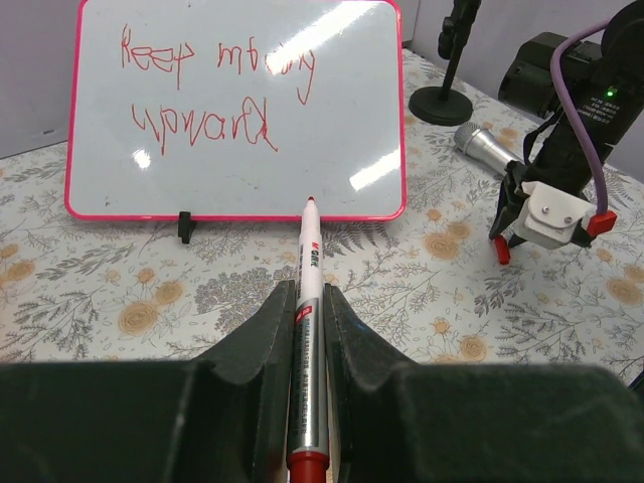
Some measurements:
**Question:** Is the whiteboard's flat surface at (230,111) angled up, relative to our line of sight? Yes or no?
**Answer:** Yes

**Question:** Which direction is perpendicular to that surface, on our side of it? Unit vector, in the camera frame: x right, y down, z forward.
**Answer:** [0.04, -0.10, -0.99]

